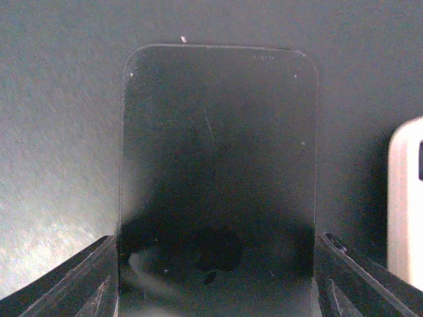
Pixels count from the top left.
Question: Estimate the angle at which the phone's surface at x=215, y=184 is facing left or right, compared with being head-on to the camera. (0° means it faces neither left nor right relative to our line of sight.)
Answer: 4 deg right

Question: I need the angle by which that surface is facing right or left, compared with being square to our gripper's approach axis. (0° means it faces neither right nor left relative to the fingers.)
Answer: 5 deg right

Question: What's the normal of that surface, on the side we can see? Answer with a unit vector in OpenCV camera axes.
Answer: [0.06, -0.01, -1.00]

